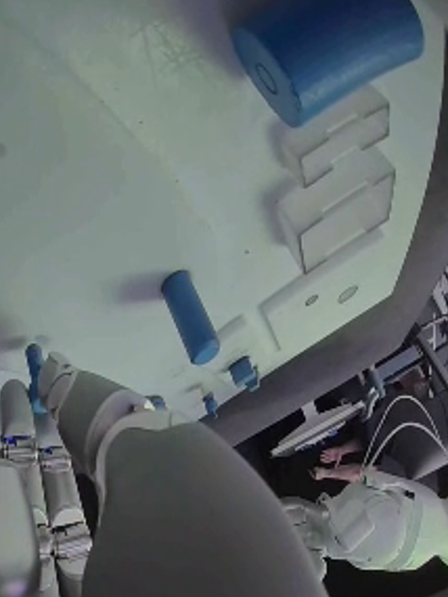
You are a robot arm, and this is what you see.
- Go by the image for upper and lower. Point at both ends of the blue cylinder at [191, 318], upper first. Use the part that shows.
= [171, 276] and [210, 360]
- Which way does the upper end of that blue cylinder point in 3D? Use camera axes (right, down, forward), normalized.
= x=-0.47, y=-0.74, z=0.49
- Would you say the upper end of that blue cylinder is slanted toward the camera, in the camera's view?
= No.
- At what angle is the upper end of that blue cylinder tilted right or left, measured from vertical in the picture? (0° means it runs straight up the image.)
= 25 degrees left.
